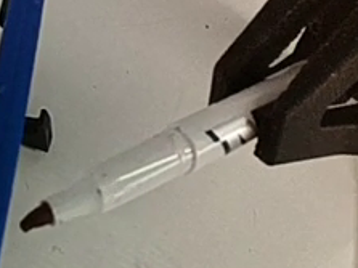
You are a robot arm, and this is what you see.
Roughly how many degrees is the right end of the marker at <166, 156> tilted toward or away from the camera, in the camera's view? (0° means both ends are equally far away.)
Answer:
Away by 36 deg
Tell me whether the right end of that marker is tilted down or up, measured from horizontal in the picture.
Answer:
Up
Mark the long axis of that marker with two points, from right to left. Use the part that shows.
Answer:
<306, 74> and <24, 233>
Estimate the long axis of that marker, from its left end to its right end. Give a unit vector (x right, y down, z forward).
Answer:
(0.72, -0.39, 0.57)
